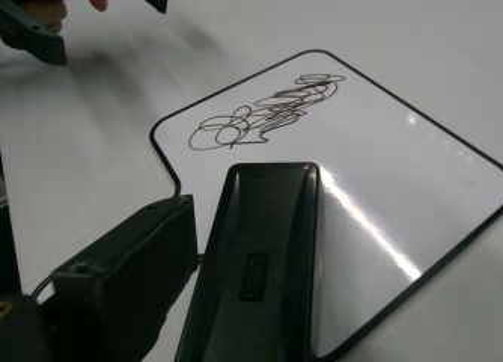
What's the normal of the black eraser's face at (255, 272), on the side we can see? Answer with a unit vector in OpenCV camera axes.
[-0.23, -0.62, -0.75]

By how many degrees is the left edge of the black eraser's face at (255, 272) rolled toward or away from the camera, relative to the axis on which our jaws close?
Away by 5 degrees

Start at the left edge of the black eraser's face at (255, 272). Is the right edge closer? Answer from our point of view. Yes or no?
Yes

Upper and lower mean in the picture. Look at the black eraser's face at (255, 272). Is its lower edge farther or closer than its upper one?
Closer

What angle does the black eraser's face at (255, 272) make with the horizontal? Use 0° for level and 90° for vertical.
1 degree

